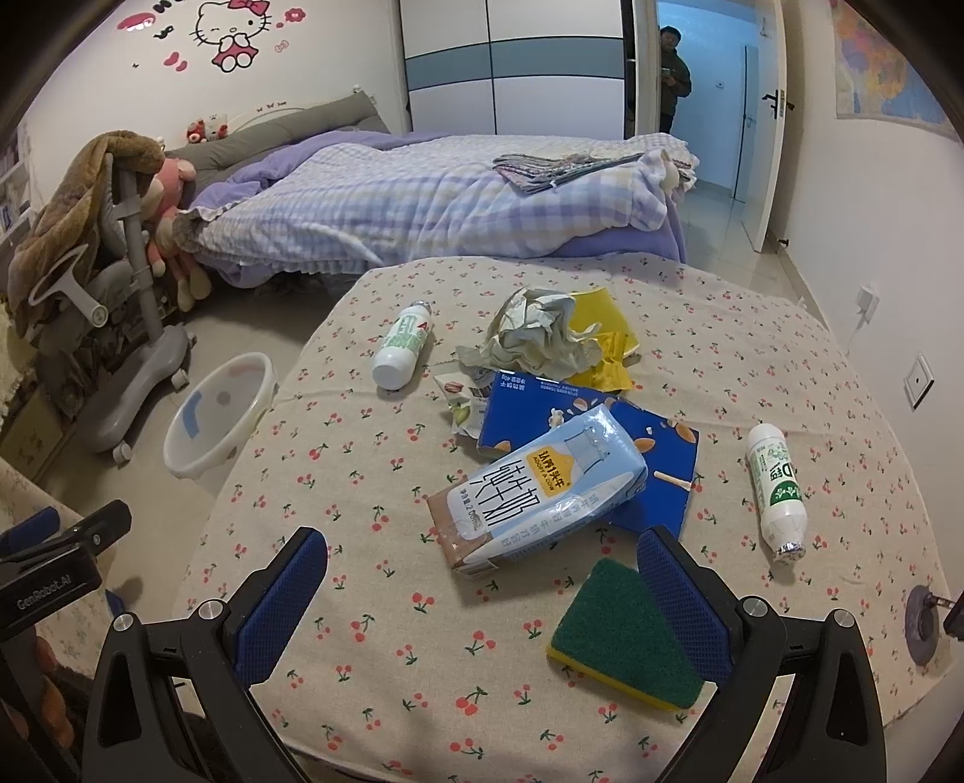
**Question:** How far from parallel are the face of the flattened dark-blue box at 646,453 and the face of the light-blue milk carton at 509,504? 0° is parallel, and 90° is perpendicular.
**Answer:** 14 degrees

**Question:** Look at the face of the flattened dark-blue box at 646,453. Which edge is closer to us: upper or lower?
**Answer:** The lower edge

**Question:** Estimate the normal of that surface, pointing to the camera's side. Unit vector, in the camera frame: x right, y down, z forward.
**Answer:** x=-0.01, y=-0.59, z=-0.81

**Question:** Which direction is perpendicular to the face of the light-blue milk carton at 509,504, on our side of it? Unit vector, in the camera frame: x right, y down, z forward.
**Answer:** x=-0.25, y=-0.56, z=-0.79

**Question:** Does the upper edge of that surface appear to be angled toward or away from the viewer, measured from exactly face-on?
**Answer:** Away from the viewer

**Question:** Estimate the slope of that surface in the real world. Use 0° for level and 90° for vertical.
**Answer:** 16 degrees

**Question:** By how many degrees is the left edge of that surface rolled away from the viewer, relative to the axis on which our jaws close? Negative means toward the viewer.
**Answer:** 14

